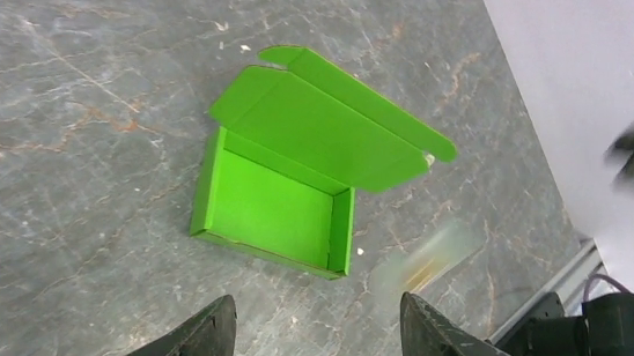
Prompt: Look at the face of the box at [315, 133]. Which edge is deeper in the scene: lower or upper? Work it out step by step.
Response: Normal (right, down, forward): (-0.10, 0.87, -0.49)
Result: the lower edge

